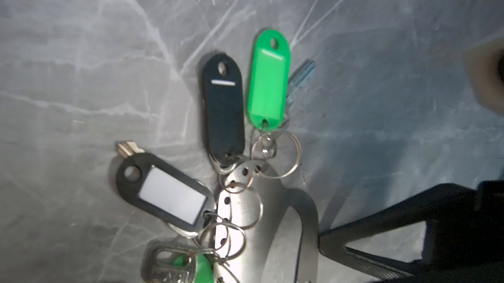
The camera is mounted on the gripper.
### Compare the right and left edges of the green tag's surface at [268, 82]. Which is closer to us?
Left.

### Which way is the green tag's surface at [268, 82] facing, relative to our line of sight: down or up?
Up.

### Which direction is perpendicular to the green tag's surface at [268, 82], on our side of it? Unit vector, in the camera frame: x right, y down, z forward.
x=0.57, y=-0.11, z=-0.82

